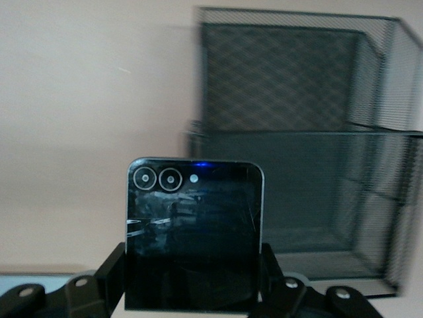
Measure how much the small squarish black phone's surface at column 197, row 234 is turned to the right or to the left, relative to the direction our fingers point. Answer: To the right by 1°.
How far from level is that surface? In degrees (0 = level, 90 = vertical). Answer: 13°.
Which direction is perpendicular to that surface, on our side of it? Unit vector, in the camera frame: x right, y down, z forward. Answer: (0.03, 0.00, -1.00)
